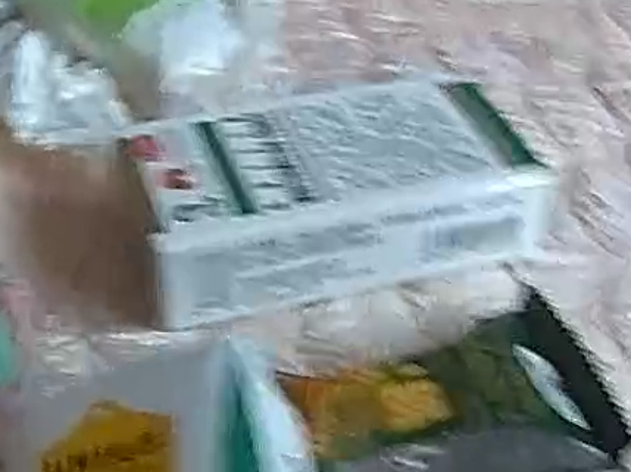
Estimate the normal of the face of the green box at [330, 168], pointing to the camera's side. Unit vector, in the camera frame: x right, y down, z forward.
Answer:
[0.04, -0.74, -0.67]
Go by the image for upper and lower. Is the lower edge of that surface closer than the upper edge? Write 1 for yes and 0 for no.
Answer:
1
